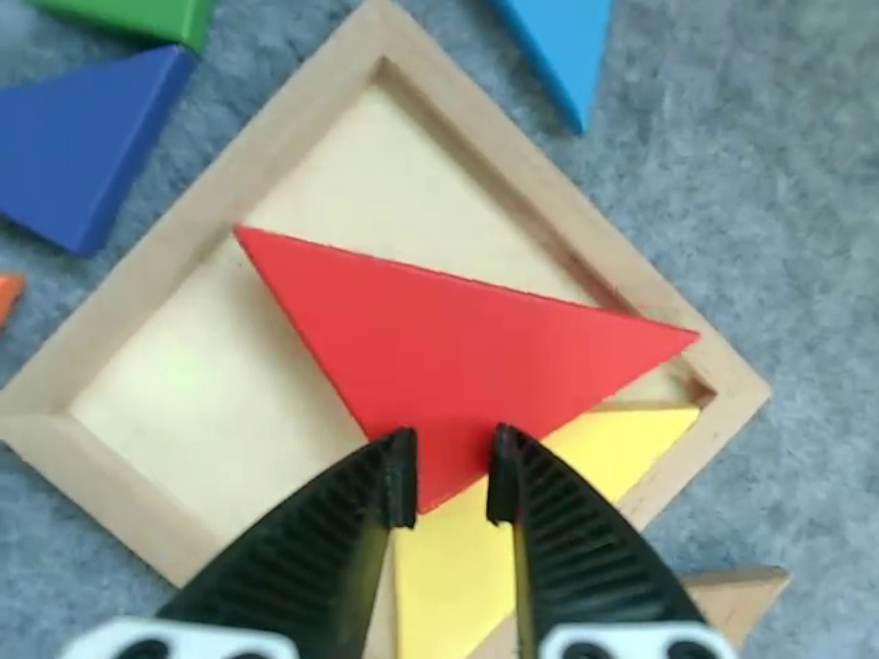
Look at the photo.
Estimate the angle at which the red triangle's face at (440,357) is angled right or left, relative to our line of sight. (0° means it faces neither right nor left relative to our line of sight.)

1 deg left

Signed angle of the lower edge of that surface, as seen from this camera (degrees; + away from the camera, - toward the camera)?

13

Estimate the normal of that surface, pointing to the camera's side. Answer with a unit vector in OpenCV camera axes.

(-0.02, 0.18, -0.98)

